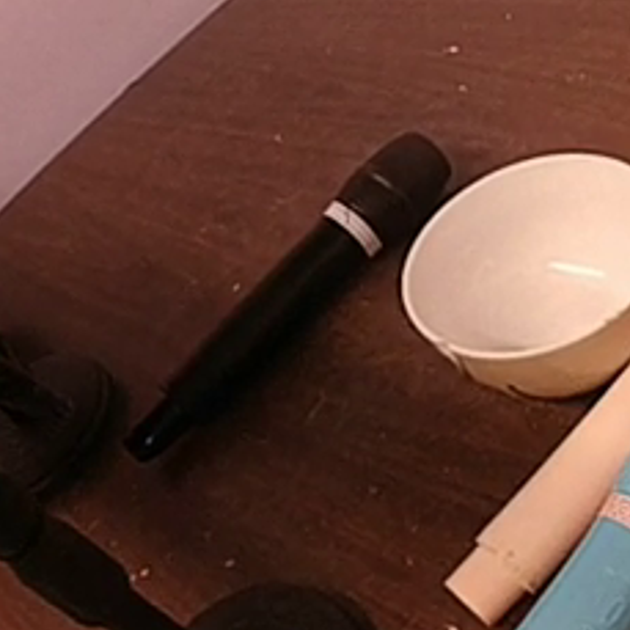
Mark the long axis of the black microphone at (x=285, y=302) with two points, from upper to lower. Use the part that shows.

(x=437, y=148) and (x=135, y=457)

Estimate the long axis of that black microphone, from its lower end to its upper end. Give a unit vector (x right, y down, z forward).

x=0.69, y=-0.71, z=0.12

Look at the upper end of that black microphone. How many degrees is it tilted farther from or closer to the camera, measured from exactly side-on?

farther by 7°

